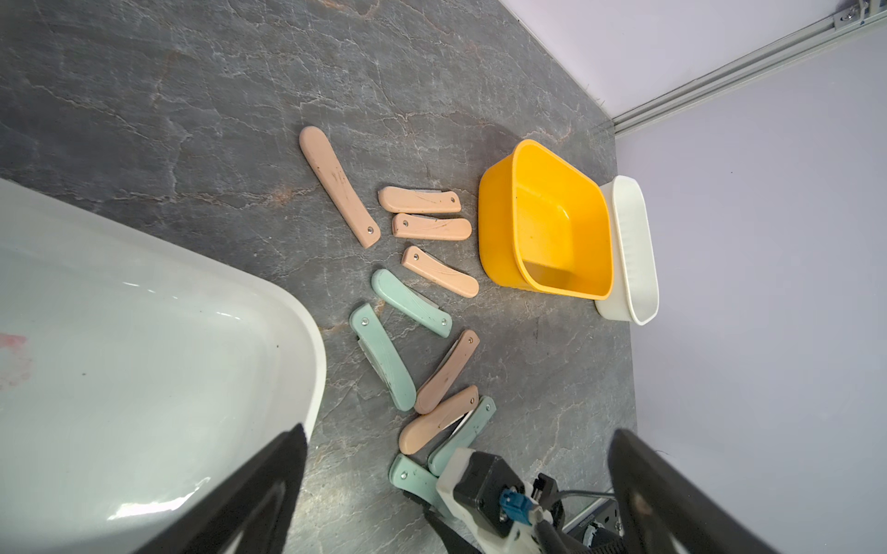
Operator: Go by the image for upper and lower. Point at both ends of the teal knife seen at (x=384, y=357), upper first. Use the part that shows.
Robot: (x=357, y=308) and (x=411, y=408)
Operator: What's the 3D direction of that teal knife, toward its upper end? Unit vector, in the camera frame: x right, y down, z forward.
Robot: (-0.42, -0.87, -0.24)
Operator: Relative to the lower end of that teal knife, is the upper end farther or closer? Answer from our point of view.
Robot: closer
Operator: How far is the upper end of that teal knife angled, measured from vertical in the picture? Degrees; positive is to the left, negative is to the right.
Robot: 28
